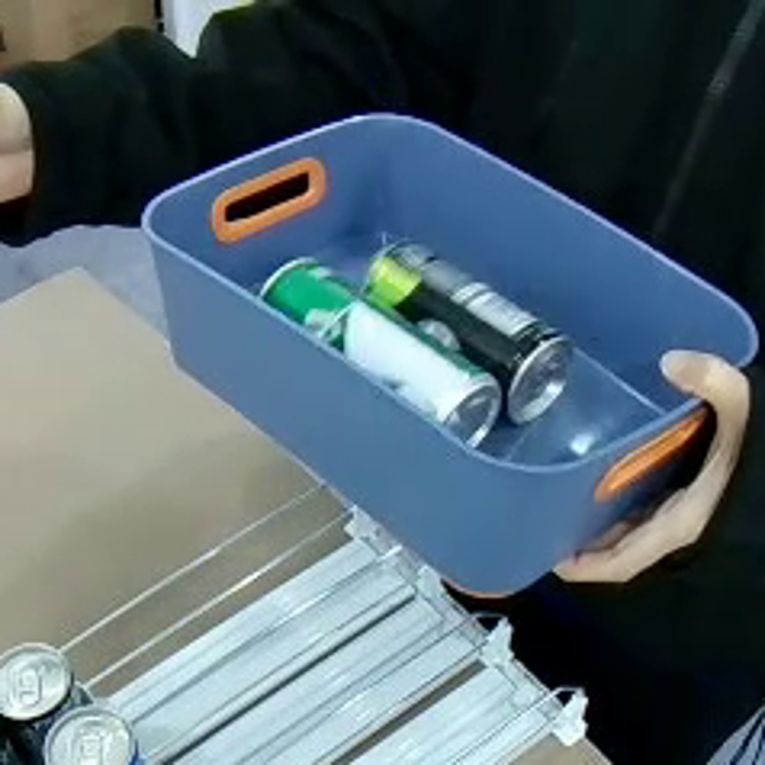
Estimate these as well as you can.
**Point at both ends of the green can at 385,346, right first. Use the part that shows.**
493,424 and 274,270

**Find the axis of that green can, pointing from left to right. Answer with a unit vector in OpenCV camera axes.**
x=0.67, y=0.50, z=-0.54

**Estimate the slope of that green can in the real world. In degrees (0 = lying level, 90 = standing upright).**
1 deg.

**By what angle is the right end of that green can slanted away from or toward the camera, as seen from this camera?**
Toward by 34 deg.

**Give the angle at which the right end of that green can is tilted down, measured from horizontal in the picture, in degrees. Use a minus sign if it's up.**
35

